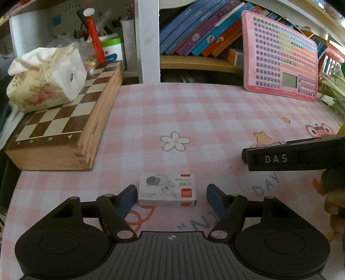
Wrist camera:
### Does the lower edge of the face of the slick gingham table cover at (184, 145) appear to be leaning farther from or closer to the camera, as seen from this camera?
closer

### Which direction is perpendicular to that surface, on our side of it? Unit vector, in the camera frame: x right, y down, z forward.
x=0.03, y=-0.71, z=-0.70

